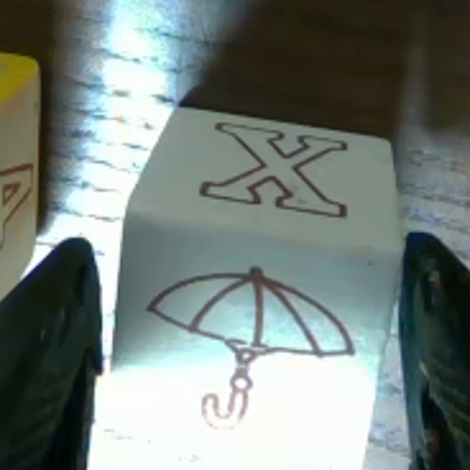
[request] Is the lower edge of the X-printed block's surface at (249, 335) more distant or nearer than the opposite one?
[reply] More distant.
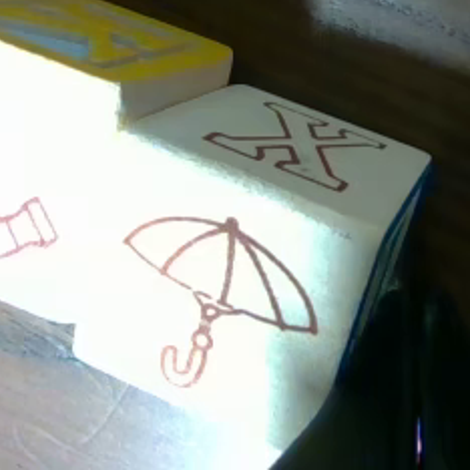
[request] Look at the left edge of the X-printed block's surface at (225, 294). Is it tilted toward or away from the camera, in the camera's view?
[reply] Away.
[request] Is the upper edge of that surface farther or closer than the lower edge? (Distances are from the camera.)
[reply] Closer.
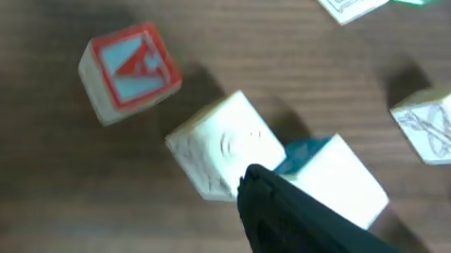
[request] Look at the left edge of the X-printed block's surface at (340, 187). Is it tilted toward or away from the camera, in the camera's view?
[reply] Toward.
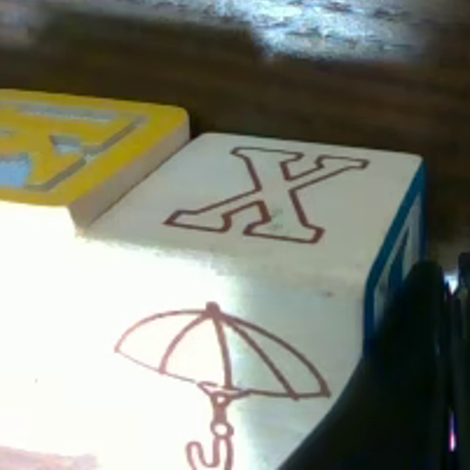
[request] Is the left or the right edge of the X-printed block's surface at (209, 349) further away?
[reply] Left.
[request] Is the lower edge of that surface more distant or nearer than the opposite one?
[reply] More distant.
